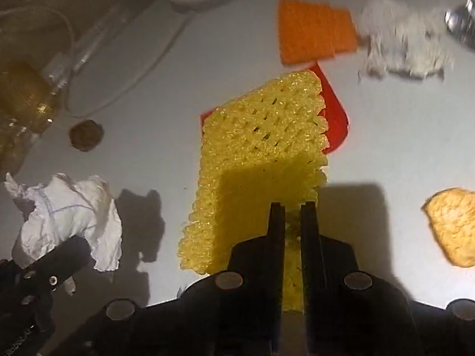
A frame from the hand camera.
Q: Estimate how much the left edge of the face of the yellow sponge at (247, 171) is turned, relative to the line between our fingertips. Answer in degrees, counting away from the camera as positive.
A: 40
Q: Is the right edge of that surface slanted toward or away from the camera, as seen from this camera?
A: Toward
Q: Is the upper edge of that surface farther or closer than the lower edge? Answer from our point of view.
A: Farther
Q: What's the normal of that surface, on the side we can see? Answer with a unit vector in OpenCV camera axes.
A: (-0.74, -0.26, -0.62)
